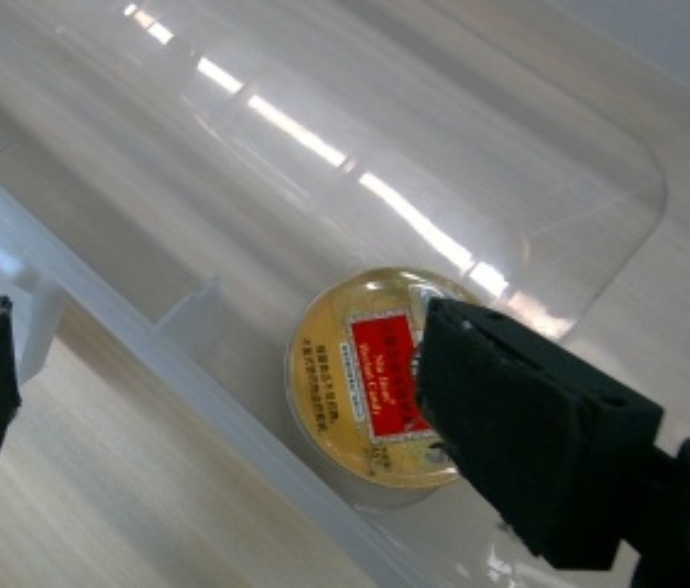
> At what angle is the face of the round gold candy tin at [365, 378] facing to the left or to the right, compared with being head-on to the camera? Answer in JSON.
{"direction": "right", "degrees": 12}
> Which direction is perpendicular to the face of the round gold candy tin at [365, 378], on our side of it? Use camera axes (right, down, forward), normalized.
[0.18, -0.18, -0.97]
